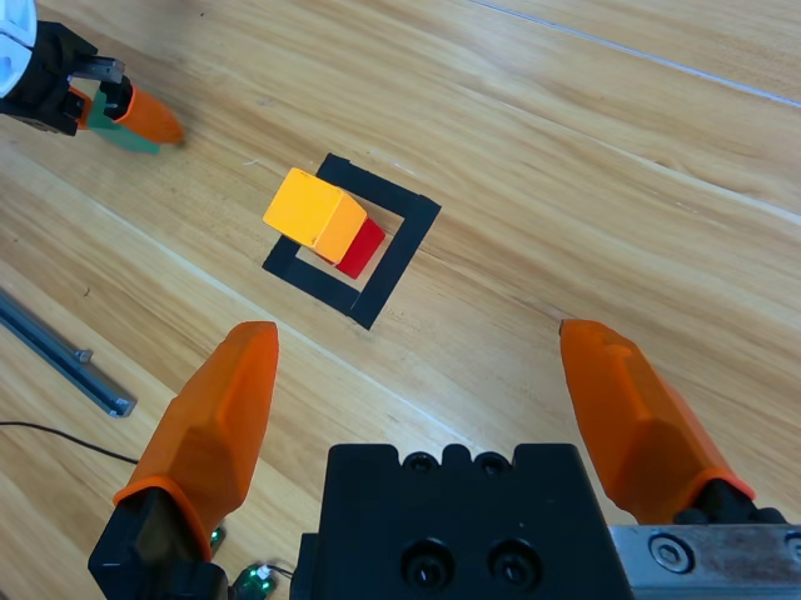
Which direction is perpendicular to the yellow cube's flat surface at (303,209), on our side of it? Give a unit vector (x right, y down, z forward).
[-0.26, -0.19, -0.95]
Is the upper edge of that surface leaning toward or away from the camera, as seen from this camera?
Away
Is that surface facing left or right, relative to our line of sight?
Left
